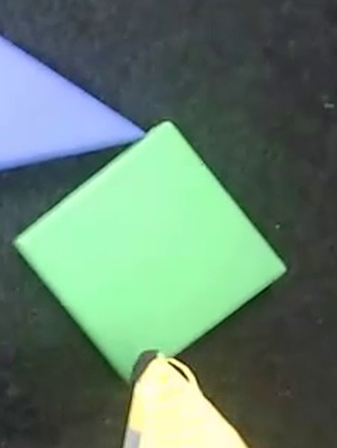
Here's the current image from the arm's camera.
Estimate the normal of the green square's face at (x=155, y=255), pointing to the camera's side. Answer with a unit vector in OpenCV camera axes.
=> [0.32, 0.03, -0.95]
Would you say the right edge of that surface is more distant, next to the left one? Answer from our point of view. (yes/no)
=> Yes.
